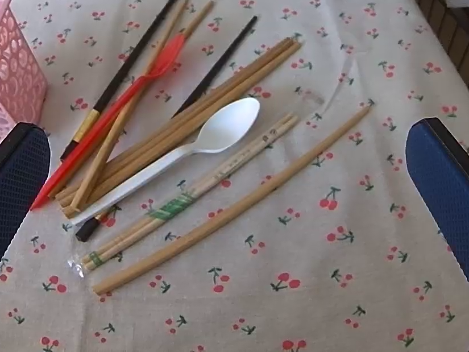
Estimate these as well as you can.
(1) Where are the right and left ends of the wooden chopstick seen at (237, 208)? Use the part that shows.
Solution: (370, 107) and (95, 292)
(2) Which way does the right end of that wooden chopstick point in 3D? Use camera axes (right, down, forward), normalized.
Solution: x=0.80, y=-0.55, z=0.22
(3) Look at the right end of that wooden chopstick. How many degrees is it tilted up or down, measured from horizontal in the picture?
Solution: 34 degrees up
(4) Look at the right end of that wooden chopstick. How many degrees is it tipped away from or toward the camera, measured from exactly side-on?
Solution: 12 degrees away
